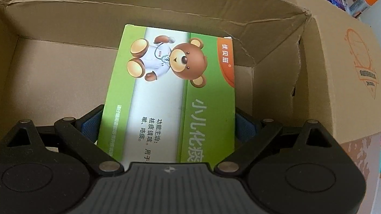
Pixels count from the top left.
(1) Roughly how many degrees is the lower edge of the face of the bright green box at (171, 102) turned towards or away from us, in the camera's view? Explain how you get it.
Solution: Normal (right, down, forward): x=0.15, y=-0.25, z=-0.96
Result: 16 deg towards
